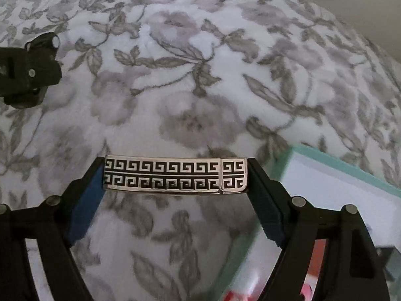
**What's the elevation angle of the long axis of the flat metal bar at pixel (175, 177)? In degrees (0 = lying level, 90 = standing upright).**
1°

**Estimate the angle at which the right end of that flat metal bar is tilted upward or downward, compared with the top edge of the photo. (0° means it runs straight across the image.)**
1° down

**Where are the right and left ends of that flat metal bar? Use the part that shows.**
(248, 175) and (103, 172)

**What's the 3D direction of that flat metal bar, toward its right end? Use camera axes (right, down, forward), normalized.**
(0.99, 0.01, 0.10)

